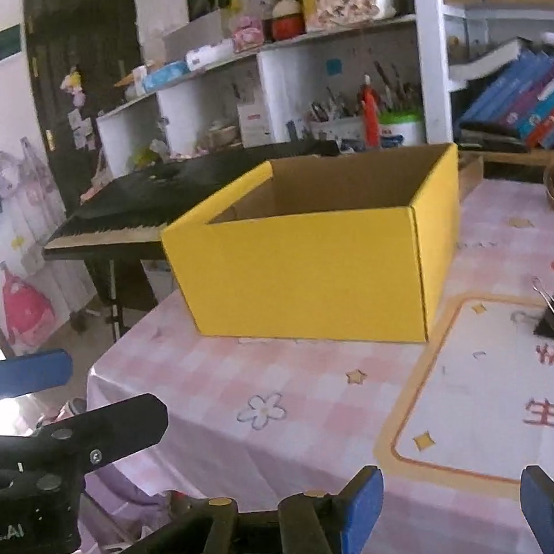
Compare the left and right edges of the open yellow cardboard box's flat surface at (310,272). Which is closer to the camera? The right edge.
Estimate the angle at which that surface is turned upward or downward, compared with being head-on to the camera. Downward by 33 degrees.
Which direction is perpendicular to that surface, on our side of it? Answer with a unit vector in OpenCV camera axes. x=-0.43, y=0.52, z=-0.74
